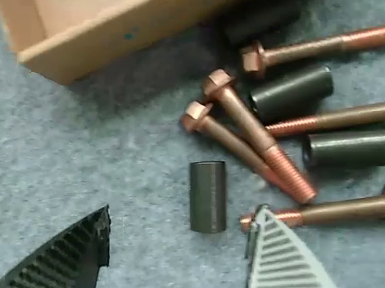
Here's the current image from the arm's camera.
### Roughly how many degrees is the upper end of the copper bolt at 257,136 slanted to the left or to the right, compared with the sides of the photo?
left by 39°

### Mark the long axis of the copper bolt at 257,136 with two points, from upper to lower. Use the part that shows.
208,75 and 309,200

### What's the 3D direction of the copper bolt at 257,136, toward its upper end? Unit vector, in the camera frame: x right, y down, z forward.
x=-0.60, y=-0.79, z=0.10

